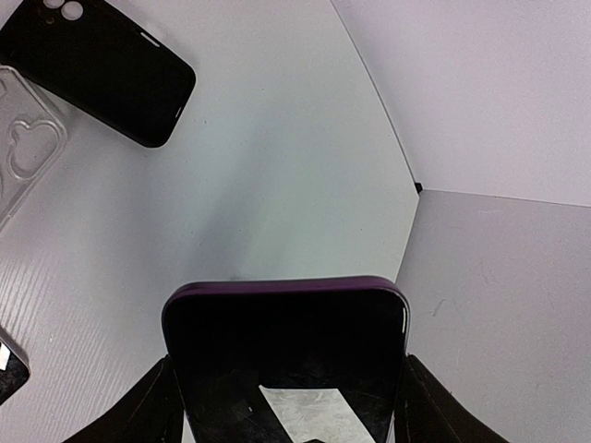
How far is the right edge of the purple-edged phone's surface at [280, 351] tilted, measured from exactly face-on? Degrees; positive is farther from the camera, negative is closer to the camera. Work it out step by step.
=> Normal (right, down, forward): [0.00, 0.15, -0.99]
Result: -3
